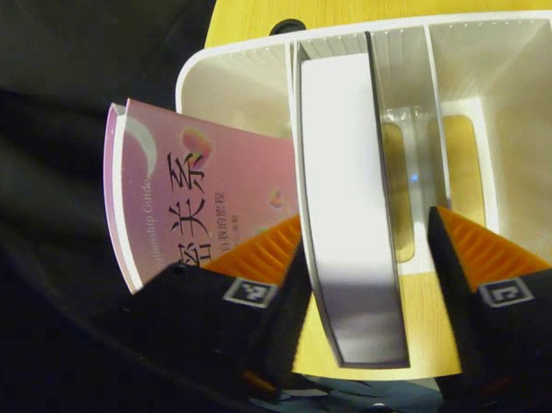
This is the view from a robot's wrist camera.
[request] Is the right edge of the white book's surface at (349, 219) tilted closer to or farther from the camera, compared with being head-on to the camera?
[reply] closer
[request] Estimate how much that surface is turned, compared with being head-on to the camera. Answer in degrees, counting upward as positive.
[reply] -14
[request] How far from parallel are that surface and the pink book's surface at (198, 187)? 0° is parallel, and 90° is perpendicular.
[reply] 77 degrees
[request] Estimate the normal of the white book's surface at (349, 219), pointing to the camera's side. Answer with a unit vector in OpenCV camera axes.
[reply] x=-0.40, y=0.19, z=-0.90
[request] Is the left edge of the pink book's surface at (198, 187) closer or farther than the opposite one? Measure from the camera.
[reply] closer
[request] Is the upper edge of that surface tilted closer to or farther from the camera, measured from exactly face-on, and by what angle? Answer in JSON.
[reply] {"direction": "closer", "degrees": 5}
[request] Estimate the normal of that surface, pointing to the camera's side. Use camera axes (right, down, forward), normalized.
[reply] x=0.80, y=0.07, z=-0.60
